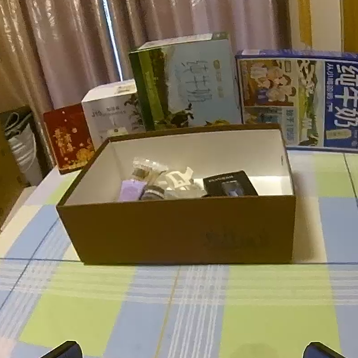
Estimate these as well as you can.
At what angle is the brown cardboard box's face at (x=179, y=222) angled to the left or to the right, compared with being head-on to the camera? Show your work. Normal (right, down, forward): (-0.16, 0.52, -0.84)
Result: To the left by 12°
